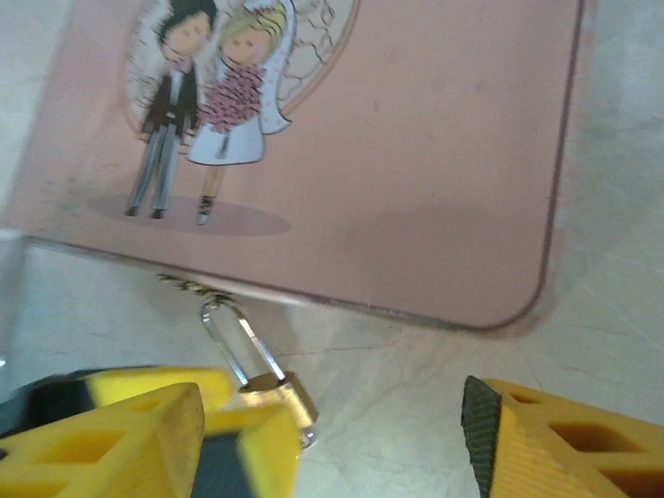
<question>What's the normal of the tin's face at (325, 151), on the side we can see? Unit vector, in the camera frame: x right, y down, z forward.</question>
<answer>[-0.42, -0.21, -0.88]</answer>
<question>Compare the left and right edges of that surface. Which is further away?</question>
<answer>The left edge</answer>
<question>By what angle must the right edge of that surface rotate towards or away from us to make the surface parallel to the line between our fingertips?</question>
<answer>Turn it 25 degrees away from us</answer>
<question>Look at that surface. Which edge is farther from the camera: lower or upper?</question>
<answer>The upper edge</answer>
